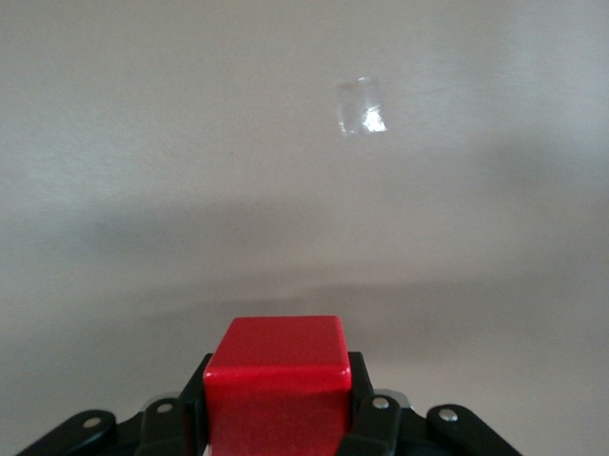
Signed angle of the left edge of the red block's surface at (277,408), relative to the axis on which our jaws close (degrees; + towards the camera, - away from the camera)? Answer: 0
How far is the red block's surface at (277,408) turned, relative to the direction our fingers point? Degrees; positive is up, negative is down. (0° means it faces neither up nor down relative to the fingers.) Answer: -4
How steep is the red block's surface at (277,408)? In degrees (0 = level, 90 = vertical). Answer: 1°.
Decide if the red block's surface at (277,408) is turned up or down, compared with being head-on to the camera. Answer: Down.
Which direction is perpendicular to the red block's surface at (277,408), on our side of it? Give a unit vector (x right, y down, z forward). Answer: [-0.02, 0.14, -0.99]
